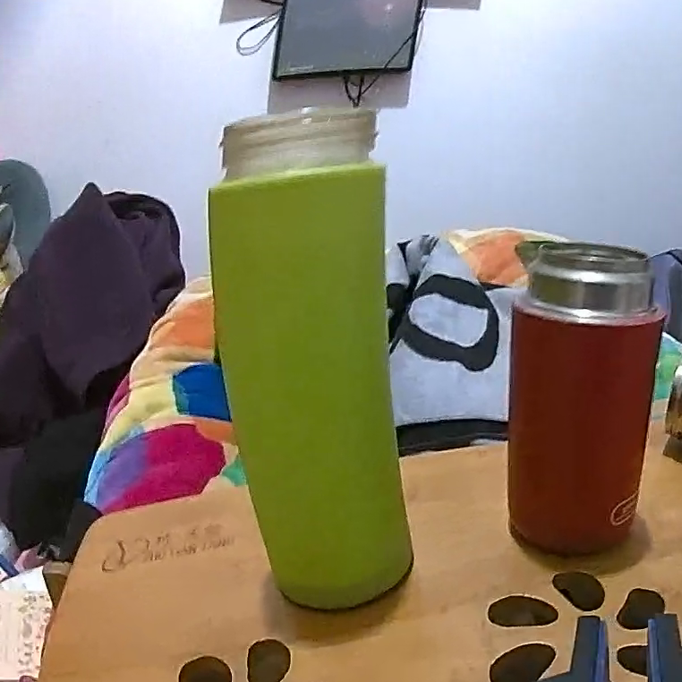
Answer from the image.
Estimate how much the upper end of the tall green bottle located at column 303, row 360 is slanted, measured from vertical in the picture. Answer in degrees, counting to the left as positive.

7

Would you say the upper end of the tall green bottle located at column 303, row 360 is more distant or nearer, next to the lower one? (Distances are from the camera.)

nearer

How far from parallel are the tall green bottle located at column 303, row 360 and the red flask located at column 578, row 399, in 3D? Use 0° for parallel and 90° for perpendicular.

4°

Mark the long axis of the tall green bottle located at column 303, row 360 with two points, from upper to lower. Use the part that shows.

column 296, row 110 and column 354, row 608

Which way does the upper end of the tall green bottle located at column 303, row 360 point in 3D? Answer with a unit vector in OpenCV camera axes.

[-0.11, -0.95, -0.29]

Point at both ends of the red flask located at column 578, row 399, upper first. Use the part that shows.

column 583, row 242 and column 577, row 556

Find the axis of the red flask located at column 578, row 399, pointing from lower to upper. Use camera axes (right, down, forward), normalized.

[-0.14, -0.96, -0.23]

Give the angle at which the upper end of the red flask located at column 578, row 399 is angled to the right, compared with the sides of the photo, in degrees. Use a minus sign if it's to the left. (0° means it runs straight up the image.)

1

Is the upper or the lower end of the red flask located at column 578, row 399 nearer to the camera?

upper

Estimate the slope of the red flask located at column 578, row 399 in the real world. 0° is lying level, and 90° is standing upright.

85°

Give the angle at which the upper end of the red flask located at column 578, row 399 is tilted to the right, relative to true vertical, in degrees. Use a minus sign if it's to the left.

-4

